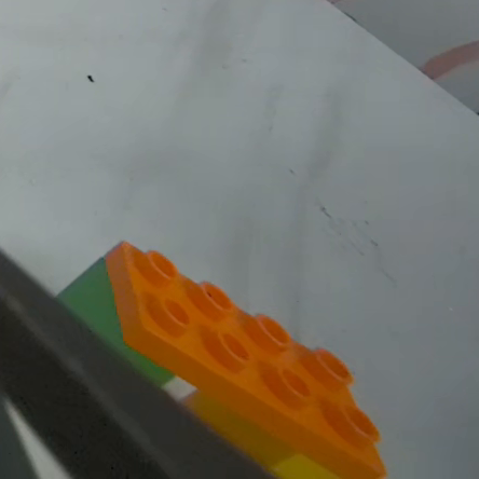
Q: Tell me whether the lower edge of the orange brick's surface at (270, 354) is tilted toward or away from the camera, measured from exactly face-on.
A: Toward.
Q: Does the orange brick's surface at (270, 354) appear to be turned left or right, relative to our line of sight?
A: Right.
